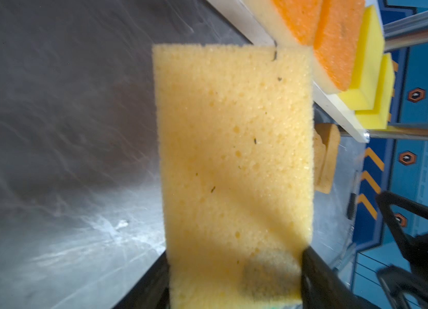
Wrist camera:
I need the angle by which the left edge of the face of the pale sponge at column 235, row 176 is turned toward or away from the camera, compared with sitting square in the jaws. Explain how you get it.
Normal (right, down, forward): [-0.05, 0.09, -0.99]
Line between the fingertips: [0.99, 0.00, -0.13]
Result: Toward by 5 degrees

